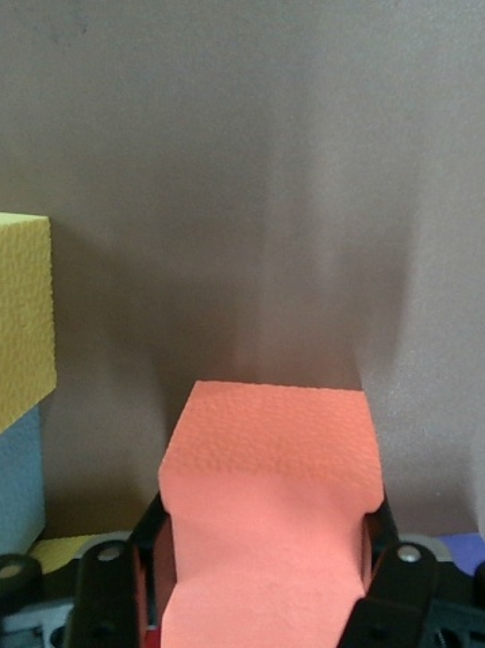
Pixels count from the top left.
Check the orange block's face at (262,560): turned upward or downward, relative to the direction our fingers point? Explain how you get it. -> Normal (right, down, forward): (-0.12, 0.23, -0.97)
Fingers: (0.12, -0.08, 0.99)
Result: downward
